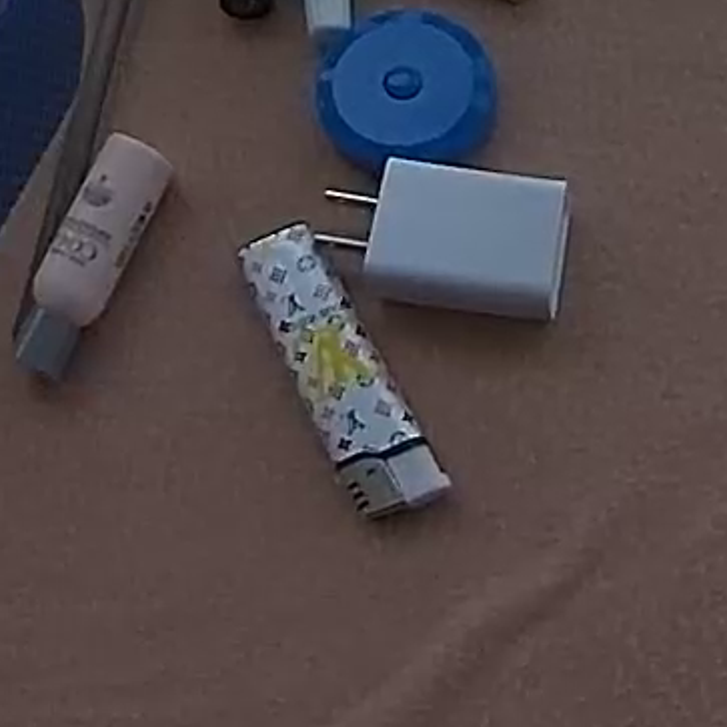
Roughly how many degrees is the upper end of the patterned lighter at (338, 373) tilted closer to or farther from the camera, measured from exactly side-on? farther from the camera by 17 degrees
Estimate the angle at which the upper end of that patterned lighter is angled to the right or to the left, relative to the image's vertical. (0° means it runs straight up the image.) to the left by 27 degrees
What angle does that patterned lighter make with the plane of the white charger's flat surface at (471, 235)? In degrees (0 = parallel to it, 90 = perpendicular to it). 2 degrees
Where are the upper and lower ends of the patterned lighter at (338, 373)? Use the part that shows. (270, 233) and (411, 510)
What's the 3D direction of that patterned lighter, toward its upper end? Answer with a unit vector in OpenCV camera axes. [-0.40, -0.87, 0.29]
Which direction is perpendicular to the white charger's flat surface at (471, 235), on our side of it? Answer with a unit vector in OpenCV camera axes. [-0.16, -0.21, -0.97]
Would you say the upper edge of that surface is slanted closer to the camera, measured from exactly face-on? no
